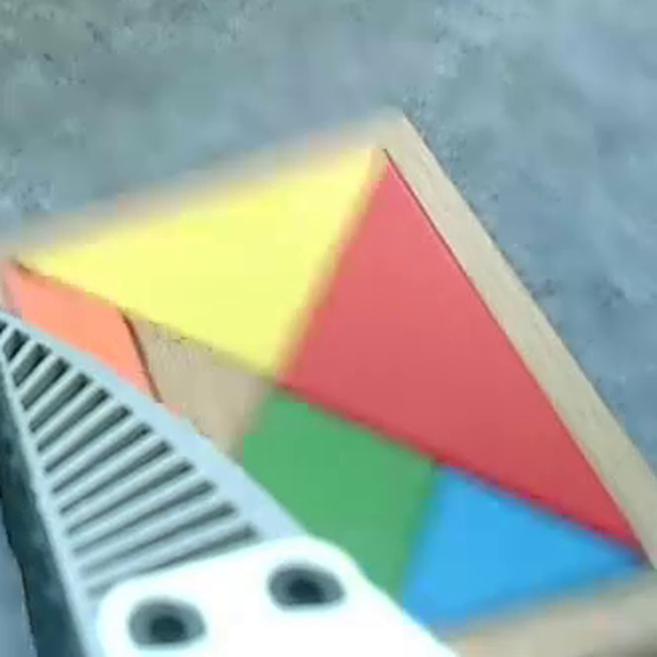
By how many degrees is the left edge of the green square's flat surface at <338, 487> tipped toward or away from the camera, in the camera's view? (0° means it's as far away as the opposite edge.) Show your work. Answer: Normal (right, down, forward): [0.01, -0.51, -0.86]
Result: Toward the camera by 1°
